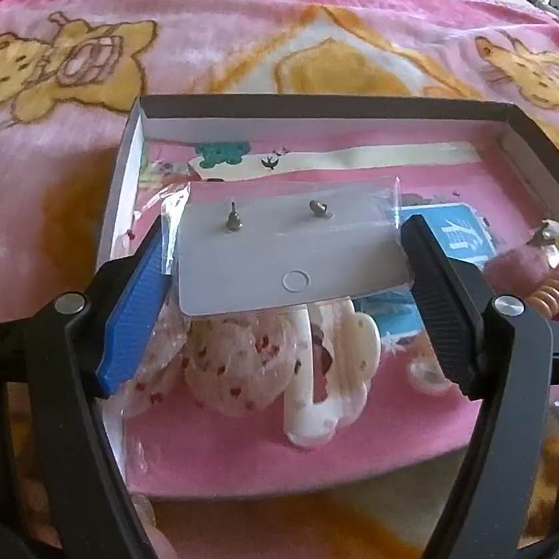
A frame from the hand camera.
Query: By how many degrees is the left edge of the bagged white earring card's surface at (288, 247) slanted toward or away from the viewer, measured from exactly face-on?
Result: 0 degrees
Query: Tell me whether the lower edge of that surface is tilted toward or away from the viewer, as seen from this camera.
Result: toward
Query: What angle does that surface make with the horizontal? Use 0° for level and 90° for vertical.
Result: 7 degrees
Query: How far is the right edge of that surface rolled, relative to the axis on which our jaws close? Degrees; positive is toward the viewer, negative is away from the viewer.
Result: 1
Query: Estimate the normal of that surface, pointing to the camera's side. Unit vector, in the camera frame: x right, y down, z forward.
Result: (-0.02, -0.49, -0.87)
